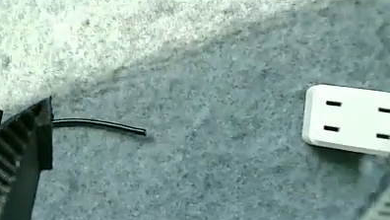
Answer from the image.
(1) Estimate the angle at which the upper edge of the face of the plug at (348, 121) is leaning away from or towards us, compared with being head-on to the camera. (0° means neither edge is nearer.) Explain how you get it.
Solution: Normal (right, down, forward): x=-0.05, y=-0.04, z=-1.00
Result: 2° away
